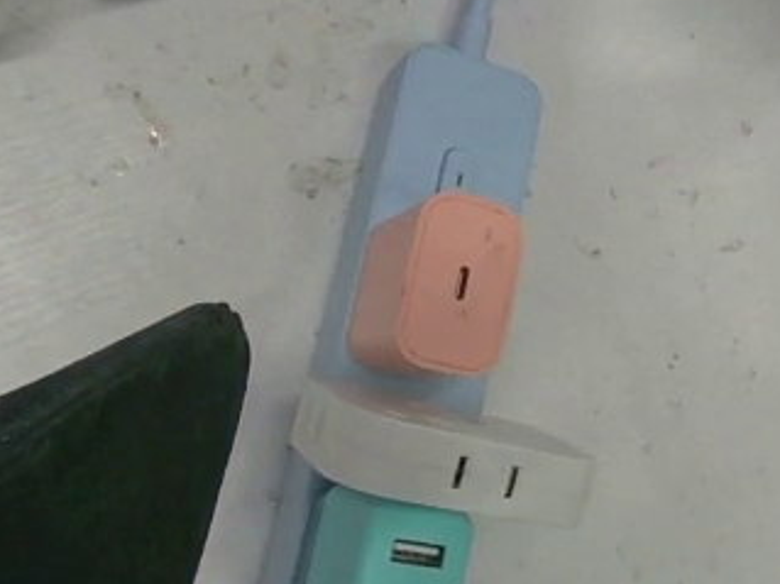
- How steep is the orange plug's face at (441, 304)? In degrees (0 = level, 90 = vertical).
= 2 deg.
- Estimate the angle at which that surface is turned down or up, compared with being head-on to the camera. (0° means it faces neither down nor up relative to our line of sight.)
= Up by 2 deg.
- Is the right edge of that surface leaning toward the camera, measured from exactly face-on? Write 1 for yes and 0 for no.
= 0
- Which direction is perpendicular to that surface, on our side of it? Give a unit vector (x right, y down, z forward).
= (0.31, -0.05, -0.95)
